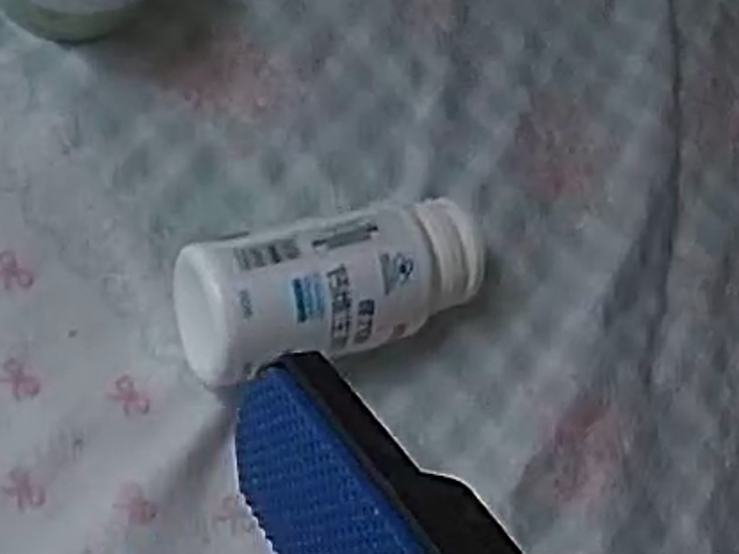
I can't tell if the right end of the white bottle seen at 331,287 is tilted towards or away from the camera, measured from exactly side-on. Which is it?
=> away
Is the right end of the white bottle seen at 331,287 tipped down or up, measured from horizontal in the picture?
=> up
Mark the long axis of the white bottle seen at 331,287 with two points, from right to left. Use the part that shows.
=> 484,250 and 175,319
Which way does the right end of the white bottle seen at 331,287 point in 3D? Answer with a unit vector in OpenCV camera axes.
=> (0.87, -0.17, 0.46)
